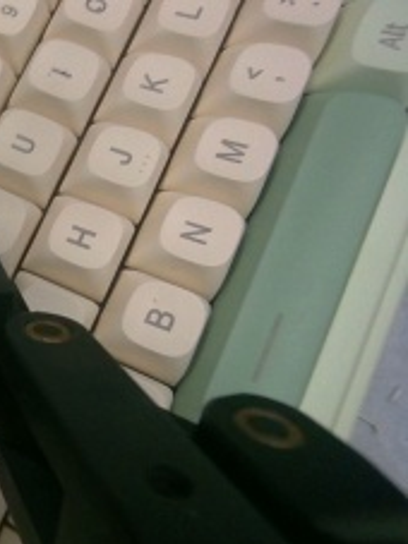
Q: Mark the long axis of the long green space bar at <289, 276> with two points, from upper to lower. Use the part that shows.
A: <372, 95> and <218, 431>
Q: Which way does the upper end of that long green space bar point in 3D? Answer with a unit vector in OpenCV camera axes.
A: [0.35, -0.85, 0.39]
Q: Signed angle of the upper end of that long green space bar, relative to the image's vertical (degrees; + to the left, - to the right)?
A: -25
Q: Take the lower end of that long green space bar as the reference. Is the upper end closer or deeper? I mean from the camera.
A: Deeper
